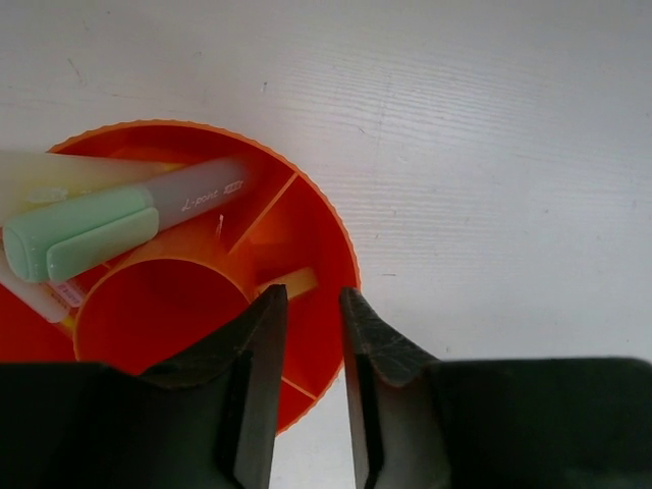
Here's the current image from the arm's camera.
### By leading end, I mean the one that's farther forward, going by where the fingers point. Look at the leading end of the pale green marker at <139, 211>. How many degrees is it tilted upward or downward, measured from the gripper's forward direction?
21 degrees down

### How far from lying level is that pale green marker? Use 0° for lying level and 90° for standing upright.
44 degrees

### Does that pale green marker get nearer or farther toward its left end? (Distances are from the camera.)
nearer

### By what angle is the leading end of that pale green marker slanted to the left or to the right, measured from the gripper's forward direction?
34 degrees right

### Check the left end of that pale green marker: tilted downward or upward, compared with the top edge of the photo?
down

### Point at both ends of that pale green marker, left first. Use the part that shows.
<8, 264> and <247, 167>

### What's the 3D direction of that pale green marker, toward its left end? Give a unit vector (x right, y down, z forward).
[-0.54, 0.41, -0.74]

